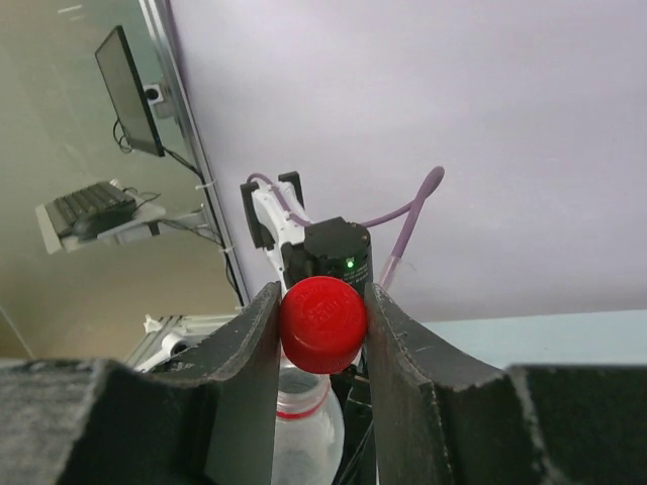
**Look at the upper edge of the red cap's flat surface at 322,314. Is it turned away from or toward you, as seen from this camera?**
Away

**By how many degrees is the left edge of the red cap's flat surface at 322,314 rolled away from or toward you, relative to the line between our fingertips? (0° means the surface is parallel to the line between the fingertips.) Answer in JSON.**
{"direction": "toward", "degrees": 4}

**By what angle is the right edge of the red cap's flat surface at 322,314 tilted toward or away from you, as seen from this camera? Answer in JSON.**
{"direction": "away", "degrees": 3}

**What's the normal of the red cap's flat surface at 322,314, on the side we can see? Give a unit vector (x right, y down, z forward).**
x=0.06, y=-0.50, z=-0.86

